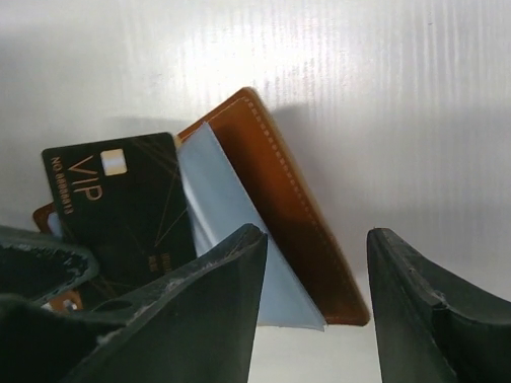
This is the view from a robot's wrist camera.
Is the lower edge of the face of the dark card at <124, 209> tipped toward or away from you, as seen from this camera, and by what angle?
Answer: Away by 9°
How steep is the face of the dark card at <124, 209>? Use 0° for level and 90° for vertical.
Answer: 12°
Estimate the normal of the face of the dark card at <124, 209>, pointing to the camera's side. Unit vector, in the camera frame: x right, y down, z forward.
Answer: x=-0.03, y=0.12, z=-0.99
